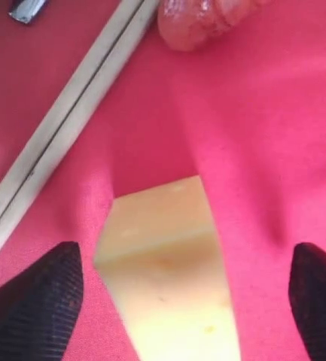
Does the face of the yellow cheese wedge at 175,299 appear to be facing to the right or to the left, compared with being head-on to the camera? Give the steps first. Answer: Normal (right, down, forward): [0.11, 0.52, -0.84]
Result: to the right
